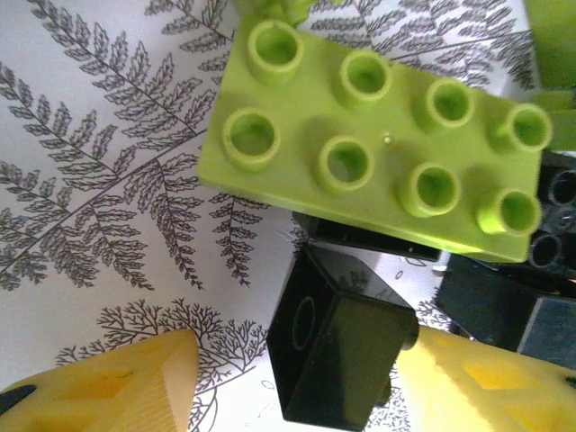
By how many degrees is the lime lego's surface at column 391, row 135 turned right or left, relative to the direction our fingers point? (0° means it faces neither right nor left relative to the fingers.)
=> Right by 11°
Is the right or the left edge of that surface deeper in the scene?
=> Right
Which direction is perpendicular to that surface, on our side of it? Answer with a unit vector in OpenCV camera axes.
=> [0.15, -0.06, -0.99]
